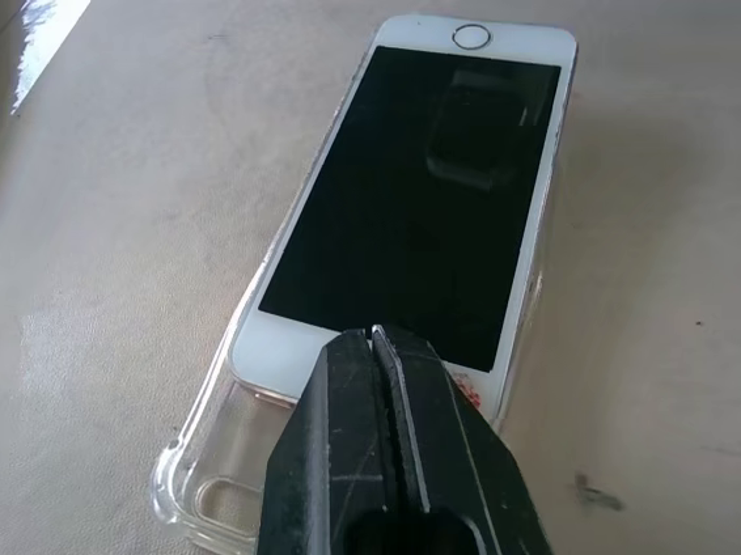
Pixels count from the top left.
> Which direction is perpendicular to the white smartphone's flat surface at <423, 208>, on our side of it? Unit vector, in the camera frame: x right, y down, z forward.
x=-0.09, y=-0.47, z=-0.88
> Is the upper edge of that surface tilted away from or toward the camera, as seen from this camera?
Away.
